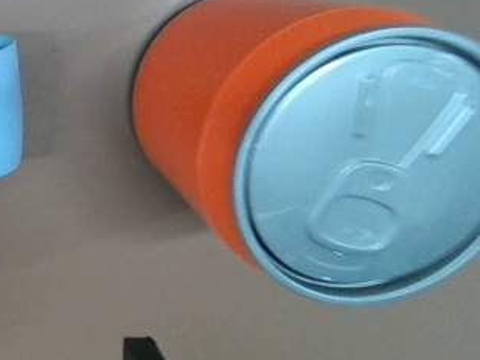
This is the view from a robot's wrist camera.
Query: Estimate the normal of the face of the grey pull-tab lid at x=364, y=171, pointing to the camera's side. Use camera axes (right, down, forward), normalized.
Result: [0.36, 0.36, -0.86]
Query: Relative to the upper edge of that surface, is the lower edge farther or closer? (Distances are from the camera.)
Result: Farther
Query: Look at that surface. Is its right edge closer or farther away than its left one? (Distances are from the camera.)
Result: Farther away
